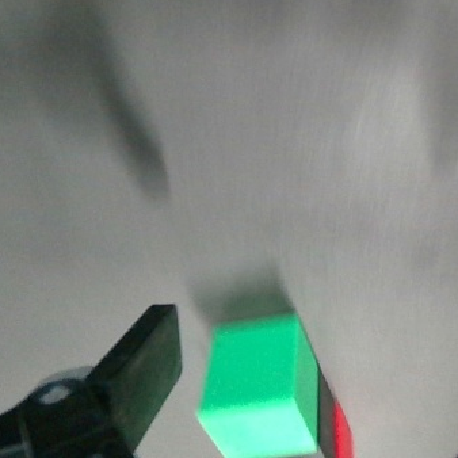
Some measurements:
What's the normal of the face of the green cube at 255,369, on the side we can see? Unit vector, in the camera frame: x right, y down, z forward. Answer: (-0.23, -0.85, -0.47)
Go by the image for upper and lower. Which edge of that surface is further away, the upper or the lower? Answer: The upper edge.
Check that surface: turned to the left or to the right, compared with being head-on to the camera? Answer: To the left.
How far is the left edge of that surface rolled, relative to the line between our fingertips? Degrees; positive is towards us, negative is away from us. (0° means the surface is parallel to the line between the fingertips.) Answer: -6
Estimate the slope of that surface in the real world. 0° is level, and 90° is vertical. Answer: 77°.
